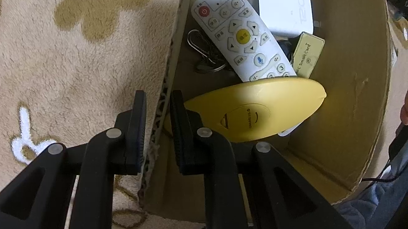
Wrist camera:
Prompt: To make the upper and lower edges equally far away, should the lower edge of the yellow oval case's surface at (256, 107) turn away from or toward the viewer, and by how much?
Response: Turn it 20 degrees toward the viewer.

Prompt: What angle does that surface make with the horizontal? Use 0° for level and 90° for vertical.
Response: 13 degrees.

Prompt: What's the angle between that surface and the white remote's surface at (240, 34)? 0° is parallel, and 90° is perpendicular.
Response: 2 degrees.

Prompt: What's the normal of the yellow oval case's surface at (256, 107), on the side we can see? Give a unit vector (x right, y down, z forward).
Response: [-0.01, 0.37, -0.93]

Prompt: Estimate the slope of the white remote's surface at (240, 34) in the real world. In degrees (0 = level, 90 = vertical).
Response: 11 degrees.

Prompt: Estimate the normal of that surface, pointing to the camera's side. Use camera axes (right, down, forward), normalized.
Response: [0.00, 0.34, -0.94]

